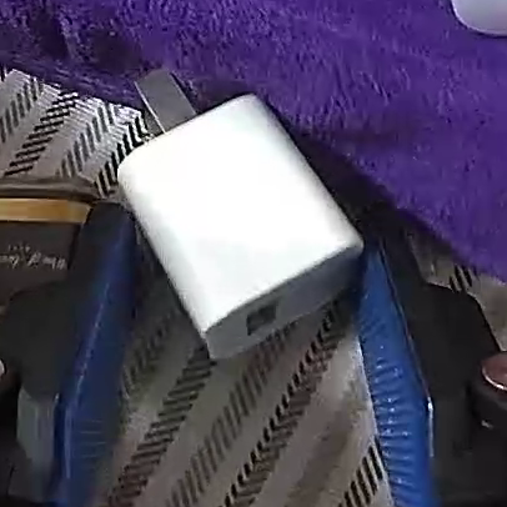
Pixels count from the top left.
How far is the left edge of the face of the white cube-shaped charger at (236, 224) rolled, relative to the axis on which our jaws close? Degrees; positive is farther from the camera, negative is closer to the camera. 6
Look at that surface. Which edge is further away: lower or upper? upper
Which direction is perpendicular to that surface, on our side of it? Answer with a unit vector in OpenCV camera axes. x=-0.09, y=-0.29, z=-0.95
